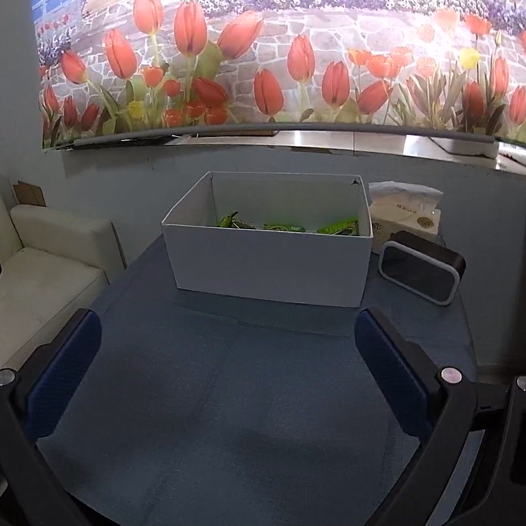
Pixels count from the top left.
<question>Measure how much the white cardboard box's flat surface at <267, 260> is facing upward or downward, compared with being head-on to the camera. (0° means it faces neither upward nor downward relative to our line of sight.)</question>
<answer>37° down</answer>
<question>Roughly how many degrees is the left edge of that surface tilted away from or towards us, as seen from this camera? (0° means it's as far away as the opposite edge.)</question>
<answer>13° away</answer>
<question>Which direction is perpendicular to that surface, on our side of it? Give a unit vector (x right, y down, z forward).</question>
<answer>x=-0.20, y=0.60, z=-0.78</answer>
